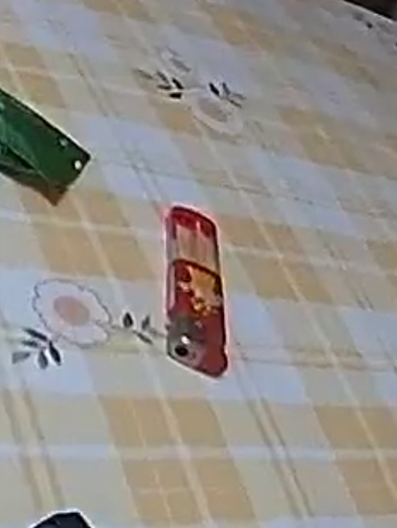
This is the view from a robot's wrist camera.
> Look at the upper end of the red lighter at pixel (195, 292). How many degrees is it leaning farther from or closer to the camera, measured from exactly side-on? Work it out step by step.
Ends: upper (189, 206); lower (199, 377)
Axis, lower to upper (right, down, forward): [-0.05, -0.61, 0.79]
Result: farther from the camera by 51°
